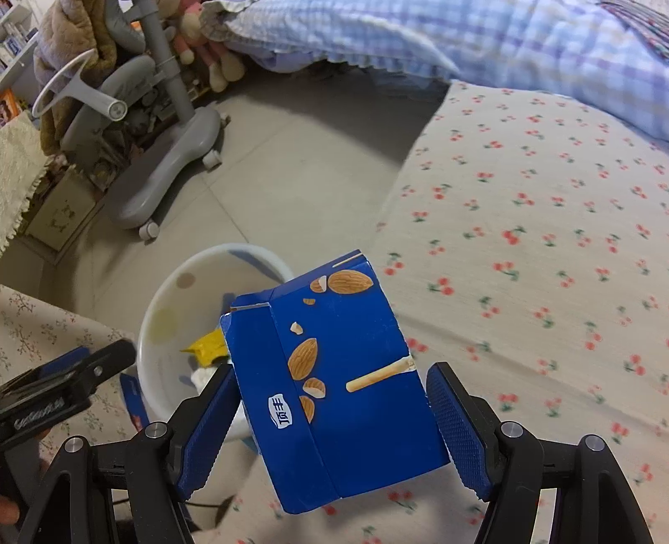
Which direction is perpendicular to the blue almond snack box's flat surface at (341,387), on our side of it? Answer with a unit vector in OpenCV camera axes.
(-0.06, -0.36, -0.93)
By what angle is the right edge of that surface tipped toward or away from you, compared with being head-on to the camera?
Toward by 2 degrees.
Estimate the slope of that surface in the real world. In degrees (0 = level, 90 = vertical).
20 degrees.
